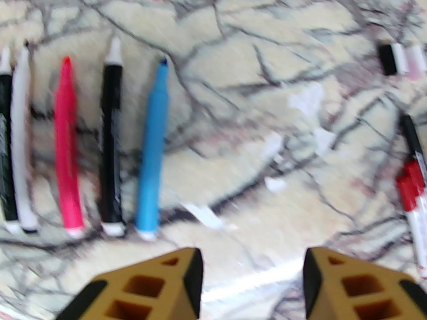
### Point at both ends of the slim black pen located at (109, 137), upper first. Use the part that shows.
(117, 37) and (112, 236)

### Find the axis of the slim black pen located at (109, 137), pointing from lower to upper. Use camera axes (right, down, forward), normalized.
[-0.01, -1.00, 0.01]

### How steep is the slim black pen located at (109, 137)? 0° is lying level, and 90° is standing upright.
0°

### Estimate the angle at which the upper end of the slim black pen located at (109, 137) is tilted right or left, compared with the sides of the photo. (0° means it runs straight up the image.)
right by 1°

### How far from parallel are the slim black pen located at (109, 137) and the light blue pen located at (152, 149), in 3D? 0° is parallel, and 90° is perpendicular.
7°

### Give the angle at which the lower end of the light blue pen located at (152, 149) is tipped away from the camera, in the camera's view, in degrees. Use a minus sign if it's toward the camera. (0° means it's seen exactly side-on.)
-4

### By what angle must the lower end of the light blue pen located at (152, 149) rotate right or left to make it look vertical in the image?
turn it right by 6°

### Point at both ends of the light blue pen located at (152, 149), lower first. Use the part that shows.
(146, 240) and (166, 58)

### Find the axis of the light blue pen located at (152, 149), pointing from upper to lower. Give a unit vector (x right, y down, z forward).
[-0.09, 0.99, -0.06]

